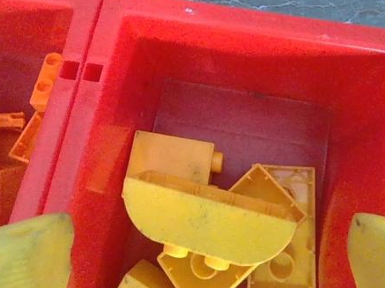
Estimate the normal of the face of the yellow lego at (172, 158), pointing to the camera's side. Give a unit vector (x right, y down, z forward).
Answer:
(-0.03, -0.18, -0.98)
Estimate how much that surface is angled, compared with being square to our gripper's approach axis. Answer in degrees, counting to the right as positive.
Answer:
2
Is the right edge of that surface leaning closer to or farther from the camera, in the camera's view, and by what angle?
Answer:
5° closer
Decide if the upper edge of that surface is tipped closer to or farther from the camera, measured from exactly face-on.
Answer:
farther
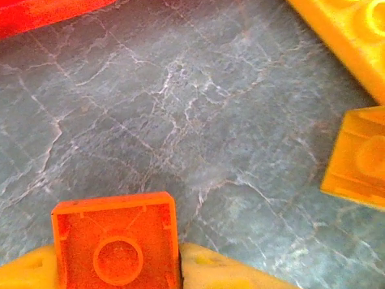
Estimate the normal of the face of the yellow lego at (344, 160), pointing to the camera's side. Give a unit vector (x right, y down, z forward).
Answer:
(-0.84, -0.32, -0.45)
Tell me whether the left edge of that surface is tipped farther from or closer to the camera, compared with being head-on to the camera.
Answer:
farther
